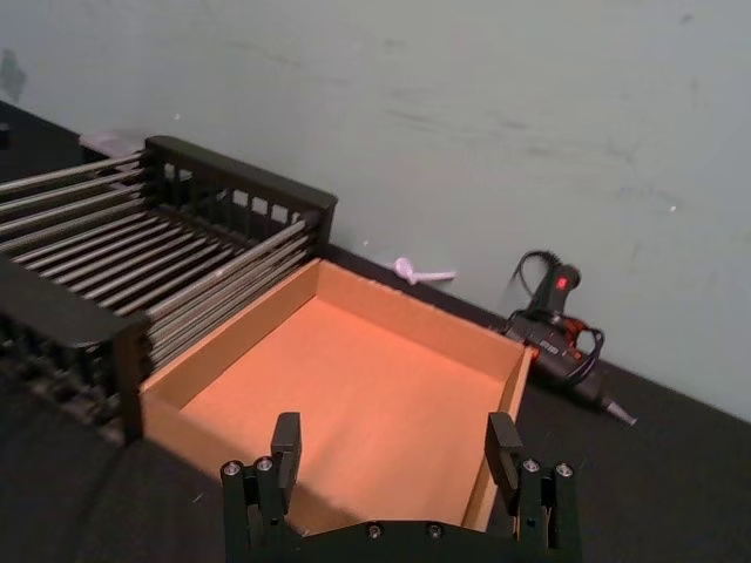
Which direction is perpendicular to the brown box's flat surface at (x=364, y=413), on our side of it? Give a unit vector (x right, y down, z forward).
(0.19, -0.84, -0.51)
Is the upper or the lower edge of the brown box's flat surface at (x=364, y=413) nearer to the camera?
lower
